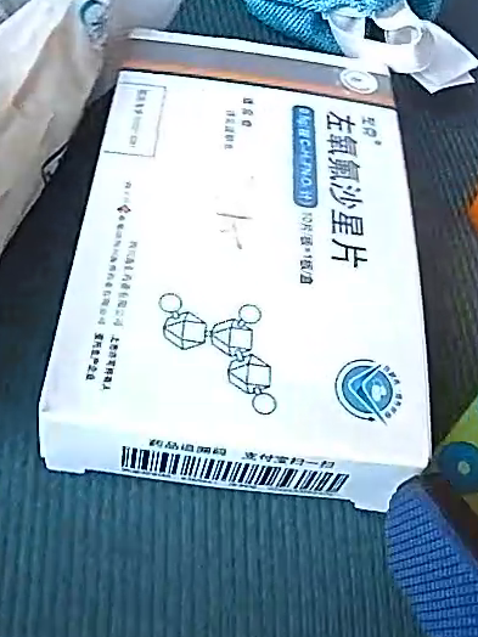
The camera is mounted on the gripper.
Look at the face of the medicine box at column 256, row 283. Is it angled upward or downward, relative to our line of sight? up
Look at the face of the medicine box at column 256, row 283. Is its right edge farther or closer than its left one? farther
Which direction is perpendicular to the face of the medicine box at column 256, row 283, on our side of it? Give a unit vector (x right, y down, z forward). [0.15, -0.53, -0.84]
